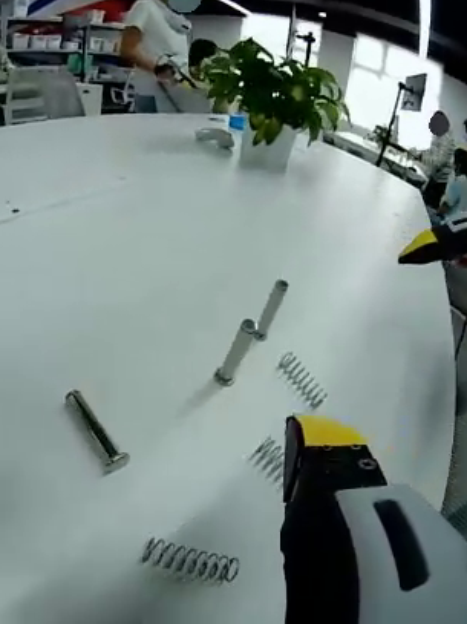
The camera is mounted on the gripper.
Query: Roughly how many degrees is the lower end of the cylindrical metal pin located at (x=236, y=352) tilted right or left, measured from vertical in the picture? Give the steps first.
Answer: Ends: lower (x=220, y=383); upper (x=252, y=320)
Result: 27° left
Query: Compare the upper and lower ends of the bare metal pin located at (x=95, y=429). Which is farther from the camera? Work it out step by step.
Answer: Ends: lower (x=121, y=466); upper (x=71, y=390)
Axis, upper to lower (right, down, forward): [0.71, 0.61, -0.36]
Result: The upper end
